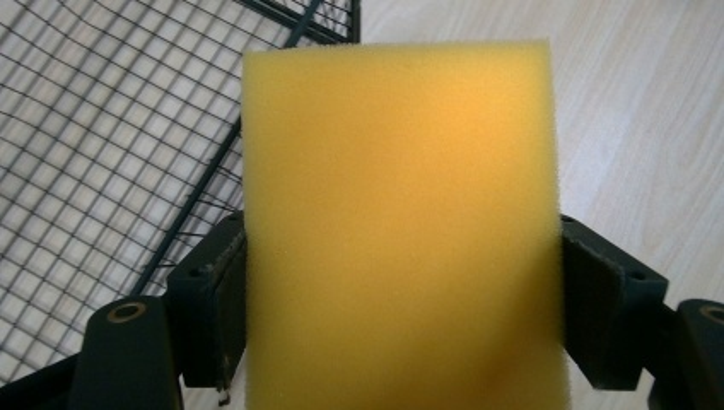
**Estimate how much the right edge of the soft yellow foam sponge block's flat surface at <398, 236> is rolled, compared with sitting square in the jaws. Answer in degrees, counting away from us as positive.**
-2

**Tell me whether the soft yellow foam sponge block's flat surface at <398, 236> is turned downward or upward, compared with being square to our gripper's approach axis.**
upward

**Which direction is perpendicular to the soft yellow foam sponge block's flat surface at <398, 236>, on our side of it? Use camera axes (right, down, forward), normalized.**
[-0.03, 0.00, -1.00]

